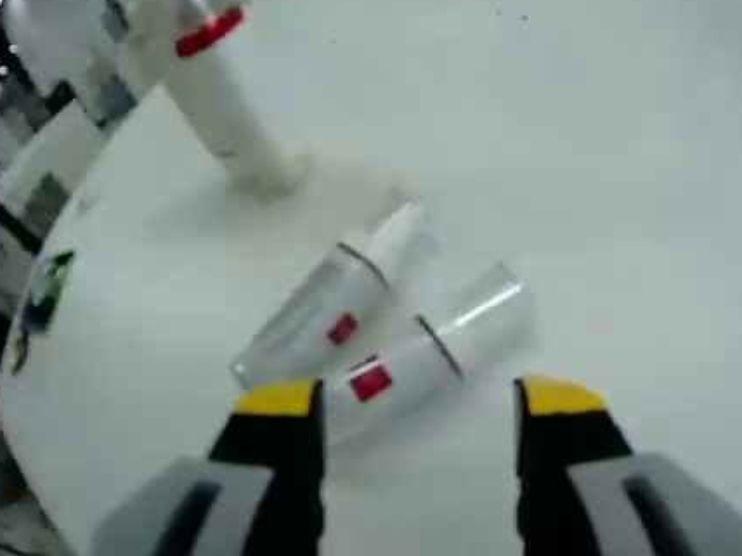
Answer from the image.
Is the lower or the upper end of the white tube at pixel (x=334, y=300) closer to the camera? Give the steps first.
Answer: Ends: lower (x=247, y=390); upper (x=422, y=208)
Axis, upper to lower (right, down, forward): (-0.66, 0.70, -0.28)
Result: lower
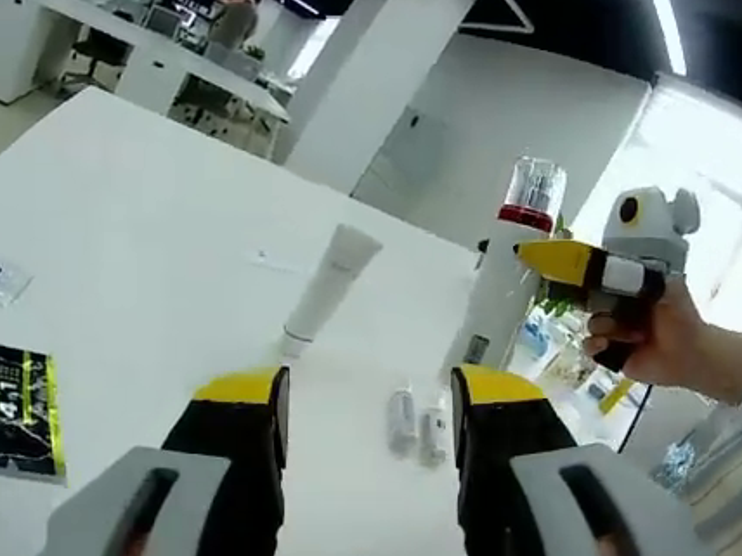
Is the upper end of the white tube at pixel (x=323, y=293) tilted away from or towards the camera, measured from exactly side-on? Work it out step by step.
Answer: Ends: upper (x=362, y=231); lower (x=285, y=355)
Axis, lower to upper (right, down, forward): (0.51, -0.80, -0.32)
Result: towards
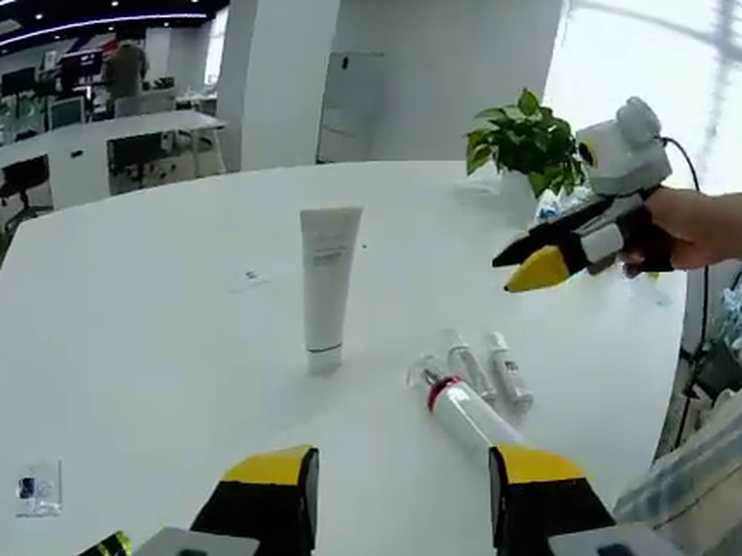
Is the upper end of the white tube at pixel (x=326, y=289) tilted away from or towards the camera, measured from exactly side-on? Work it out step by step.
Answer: Ends: upper (x=332, y=204); lower (x=323, y=373)
Axis, lower to upper (right, down, forward): (0.11, -0.88, -0.46)
Result: towards
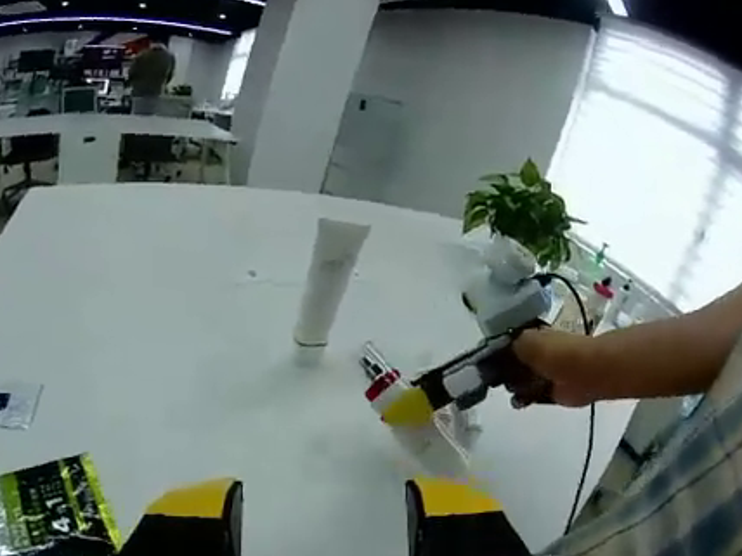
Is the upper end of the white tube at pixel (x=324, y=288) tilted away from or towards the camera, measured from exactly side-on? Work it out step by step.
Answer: Ends: upper (x=345, y=219); lower (x=304, y=358)
Axis, lower to upper (right, down, forward): (0.31, -0.89, -0.33)
Result: towards
